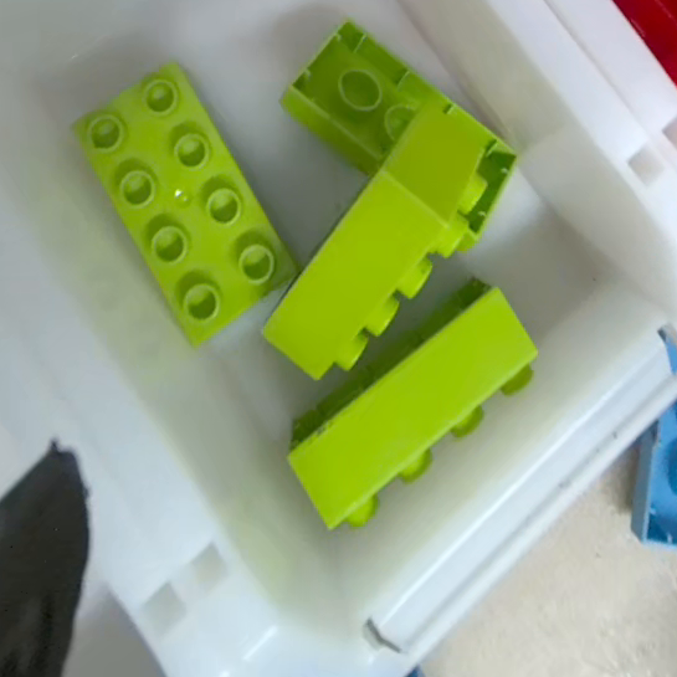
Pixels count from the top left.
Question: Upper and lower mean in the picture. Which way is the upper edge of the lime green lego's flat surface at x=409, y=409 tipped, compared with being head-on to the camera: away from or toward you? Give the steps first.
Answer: Normal (right, down, forward): (0.00, 0.14, -0.99)
Result: Toward me.

